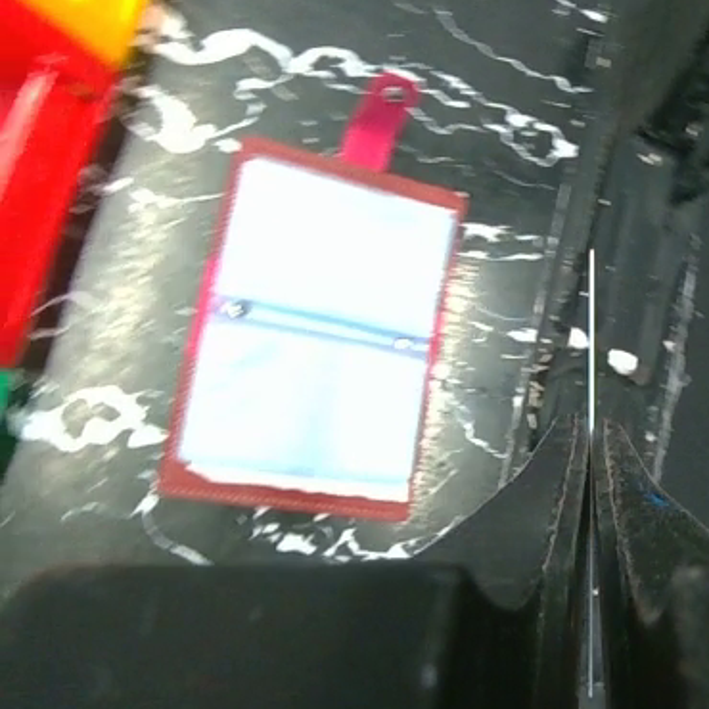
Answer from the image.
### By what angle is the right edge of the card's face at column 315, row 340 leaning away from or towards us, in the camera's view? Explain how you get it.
Normal (right, down, forward): [0.12, -0.09, -0.99]
Result: away by 4°

